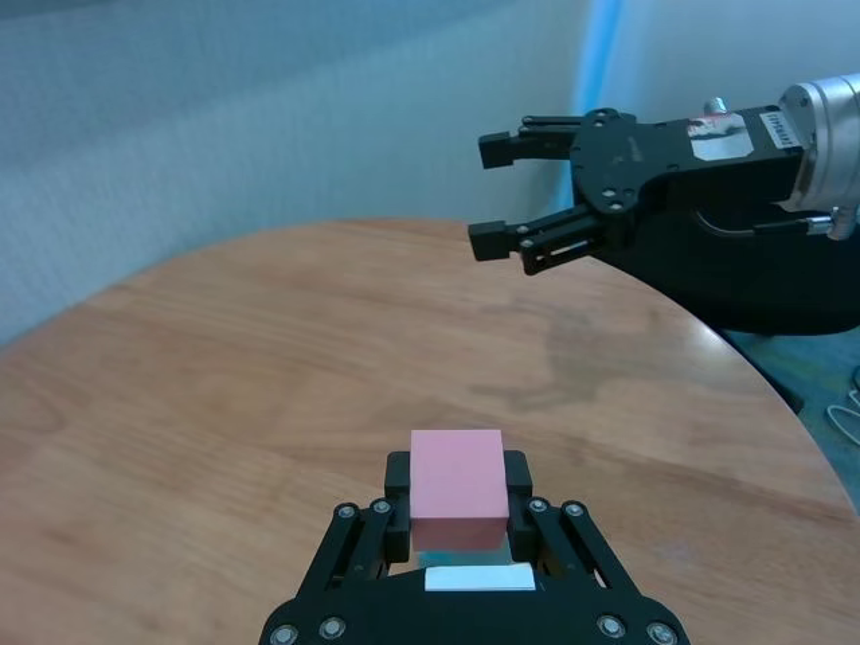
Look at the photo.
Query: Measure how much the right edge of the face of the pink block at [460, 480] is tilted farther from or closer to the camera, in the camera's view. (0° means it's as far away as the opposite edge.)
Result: 1° closer.
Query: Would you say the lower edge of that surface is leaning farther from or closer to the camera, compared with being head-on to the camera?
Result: Closer.
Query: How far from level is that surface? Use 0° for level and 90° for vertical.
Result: 2°.
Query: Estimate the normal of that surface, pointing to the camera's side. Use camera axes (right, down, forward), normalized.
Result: x=-0.06, y=-0.74, z=-0.67
